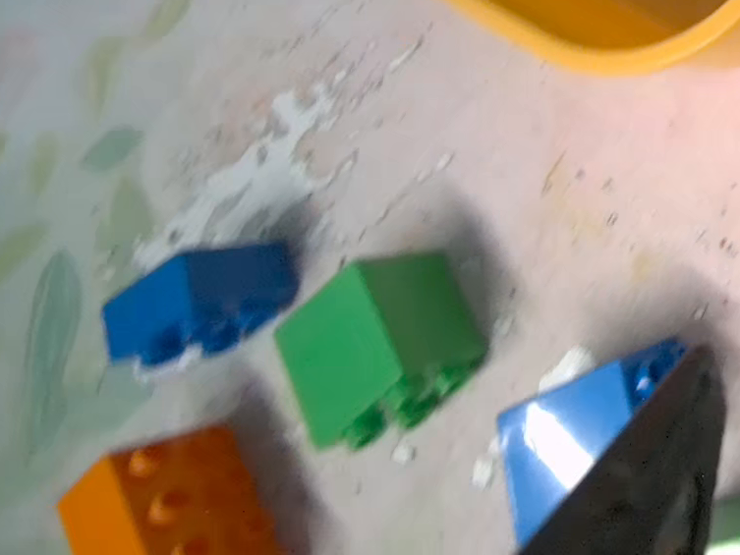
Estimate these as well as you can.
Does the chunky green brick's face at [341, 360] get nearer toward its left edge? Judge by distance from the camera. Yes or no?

no

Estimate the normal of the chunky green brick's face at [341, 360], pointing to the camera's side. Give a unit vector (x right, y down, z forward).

[-0.73, 0.03, -0.68]

